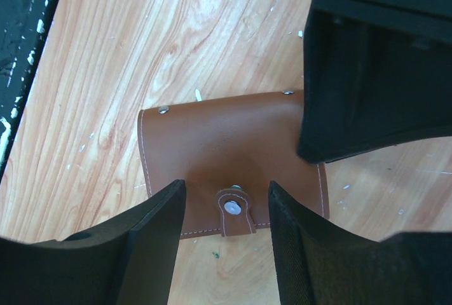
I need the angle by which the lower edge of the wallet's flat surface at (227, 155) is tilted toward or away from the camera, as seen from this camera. 9° away from the camera
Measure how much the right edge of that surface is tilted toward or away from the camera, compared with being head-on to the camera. 2° toward the camera
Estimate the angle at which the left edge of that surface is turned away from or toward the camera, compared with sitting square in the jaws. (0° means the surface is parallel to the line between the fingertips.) 0°
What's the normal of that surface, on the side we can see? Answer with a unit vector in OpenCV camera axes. (-0.03, 0.14, -0.99)
